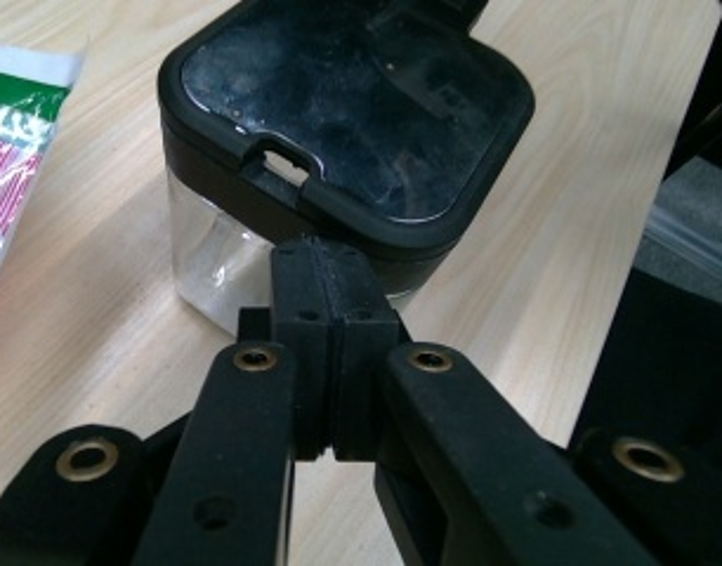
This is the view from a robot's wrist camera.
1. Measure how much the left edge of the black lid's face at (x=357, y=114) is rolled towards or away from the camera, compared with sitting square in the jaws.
towards the camera by 8 deg
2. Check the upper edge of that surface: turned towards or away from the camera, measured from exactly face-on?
away from the camera
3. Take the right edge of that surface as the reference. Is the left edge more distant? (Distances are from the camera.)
no
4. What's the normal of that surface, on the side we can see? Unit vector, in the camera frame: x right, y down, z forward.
(0.28, -0.46, -0.84)
